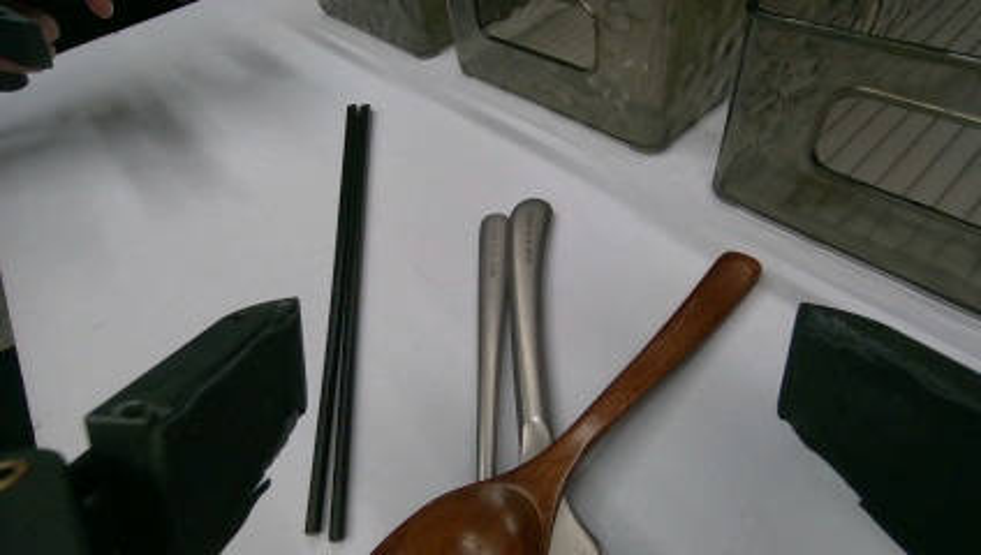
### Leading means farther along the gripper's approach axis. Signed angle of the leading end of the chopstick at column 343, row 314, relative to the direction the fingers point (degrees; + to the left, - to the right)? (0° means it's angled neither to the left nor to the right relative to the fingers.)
8

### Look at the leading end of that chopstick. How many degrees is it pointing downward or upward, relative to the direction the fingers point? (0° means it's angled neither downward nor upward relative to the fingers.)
32 degrees up

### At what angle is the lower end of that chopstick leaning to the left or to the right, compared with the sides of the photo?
4 degrees left

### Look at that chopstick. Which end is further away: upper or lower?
Upper

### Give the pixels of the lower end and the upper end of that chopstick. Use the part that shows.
column 326, row 540 and column 360, row 104

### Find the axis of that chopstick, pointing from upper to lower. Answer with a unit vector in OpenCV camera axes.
x=0.12, y=0.75, z=-0.64

